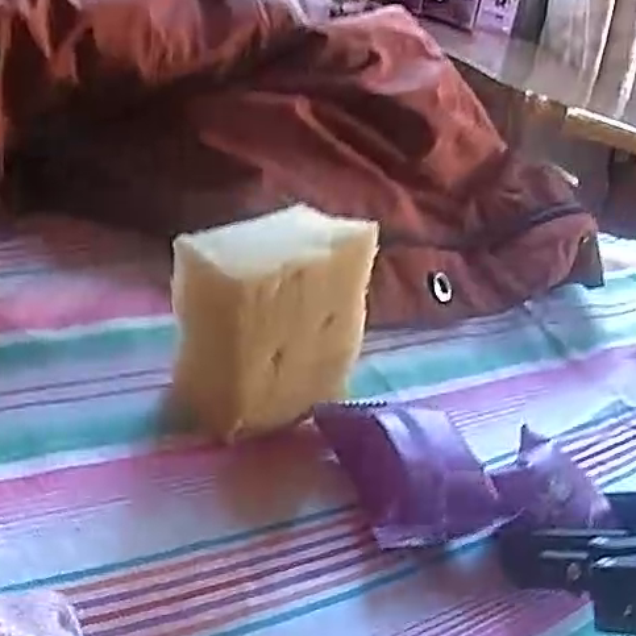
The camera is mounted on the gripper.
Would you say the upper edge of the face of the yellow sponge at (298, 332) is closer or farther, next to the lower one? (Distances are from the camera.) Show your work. Normal (right, down, forward): [0.64, 0.51, -0.57]
Result: Closer.
